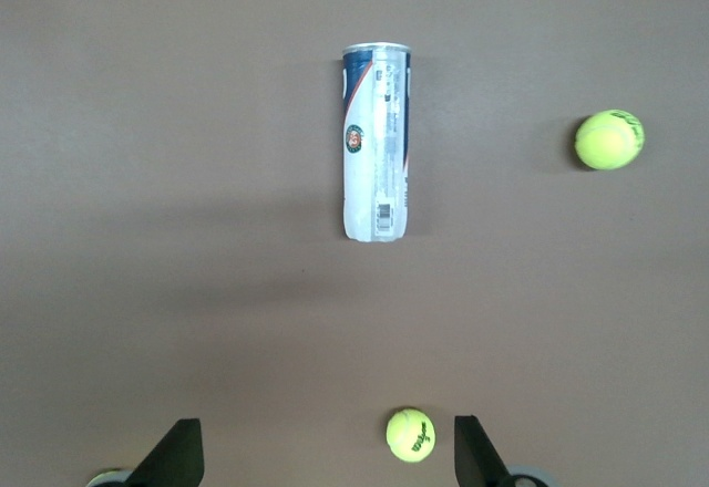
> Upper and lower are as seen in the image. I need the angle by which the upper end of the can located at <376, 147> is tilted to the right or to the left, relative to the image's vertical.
1° to the right
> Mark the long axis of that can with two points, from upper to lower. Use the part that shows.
<377, 42> and <374, 241>
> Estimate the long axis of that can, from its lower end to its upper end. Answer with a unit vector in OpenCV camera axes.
(0.00, -0.97, -0.25)
